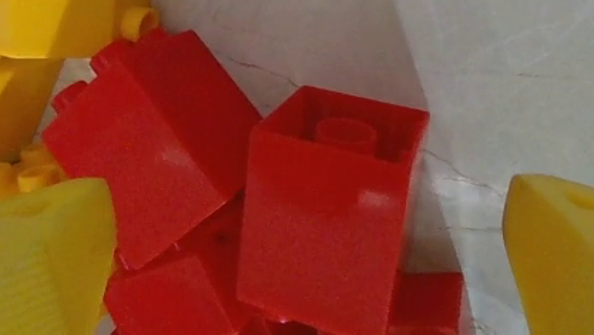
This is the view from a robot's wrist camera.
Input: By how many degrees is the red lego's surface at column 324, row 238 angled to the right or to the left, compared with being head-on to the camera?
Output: left by 20 degrees
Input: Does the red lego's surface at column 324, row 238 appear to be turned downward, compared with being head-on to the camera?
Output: yep
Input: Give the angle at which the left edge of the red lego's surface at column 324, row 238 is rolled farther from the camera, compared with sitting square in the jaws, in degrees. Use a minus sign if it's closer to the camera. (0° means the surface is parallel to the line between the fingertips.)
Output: 19
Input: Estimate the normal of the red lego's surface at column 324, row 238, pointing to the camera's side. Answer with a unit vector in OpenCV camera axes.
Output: [-0.34, 0.35, -0.87]
